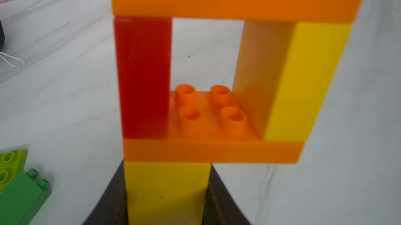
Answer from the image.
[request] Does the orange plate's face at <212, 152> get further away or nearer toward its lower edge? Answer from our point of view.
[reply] Further away.
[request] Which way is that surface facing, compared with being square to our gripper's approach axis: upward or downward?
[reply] Up.
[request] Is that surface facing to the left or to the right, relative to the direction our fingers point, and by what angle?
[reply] 0°.
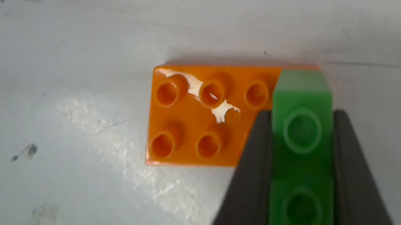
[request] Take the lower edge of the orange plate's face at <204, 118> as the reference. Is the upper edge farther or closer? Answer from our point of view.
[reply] Closer.
